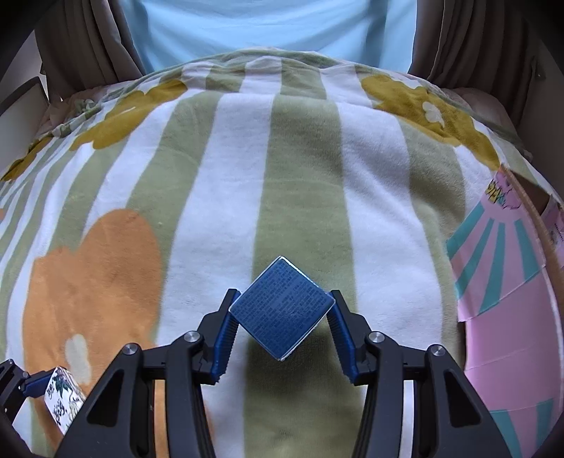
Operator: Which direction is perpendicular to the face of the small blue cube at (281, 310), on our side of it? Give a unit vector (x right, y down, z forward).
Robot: [-0.09, -0.44, -0.89]
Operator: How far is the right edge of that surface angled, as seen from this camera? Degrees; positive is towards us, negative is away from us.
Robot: 5
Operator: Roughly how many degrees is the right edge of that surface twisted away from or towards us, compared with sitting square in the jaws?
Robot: towards by 6°
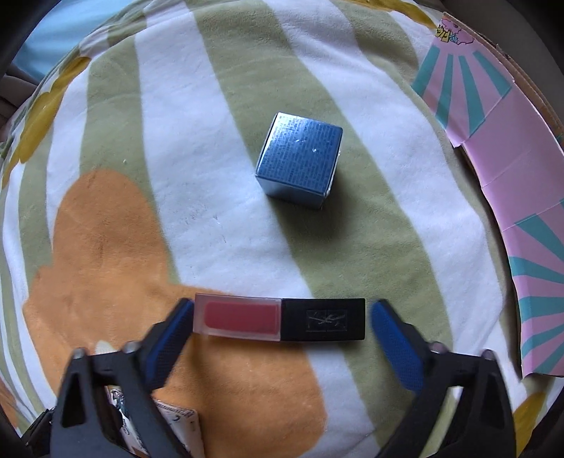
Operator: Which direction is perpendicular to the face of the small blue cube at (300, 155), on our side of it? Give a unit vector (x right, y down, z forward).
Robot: [-0.05, -0.06, -1.00]
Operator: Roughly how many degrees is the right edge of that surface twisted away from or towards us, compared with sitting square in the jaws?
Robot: towards by 3°
